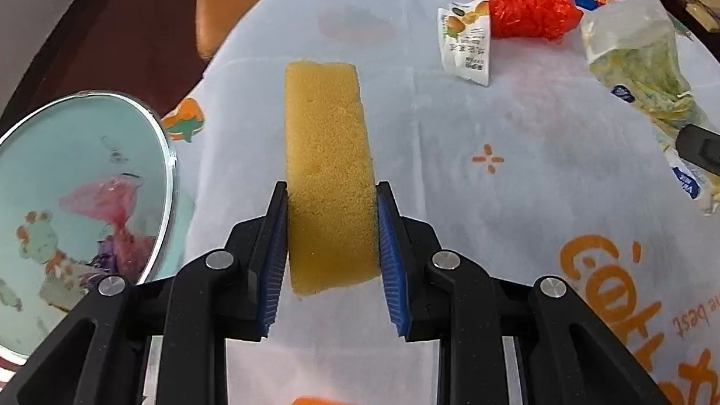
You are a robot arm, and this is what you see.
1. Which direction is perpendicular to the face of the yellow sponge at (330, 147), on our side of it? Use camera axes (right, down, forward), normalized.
x=0.13, y=-0.36, z=-0.92
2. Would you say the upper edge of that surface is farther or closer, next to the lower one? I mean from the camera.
Farther
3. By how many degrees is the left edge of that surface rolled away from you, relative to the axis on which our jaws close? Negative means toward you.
-3
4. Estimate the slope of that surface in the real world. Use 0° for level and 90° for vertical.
7 degrees
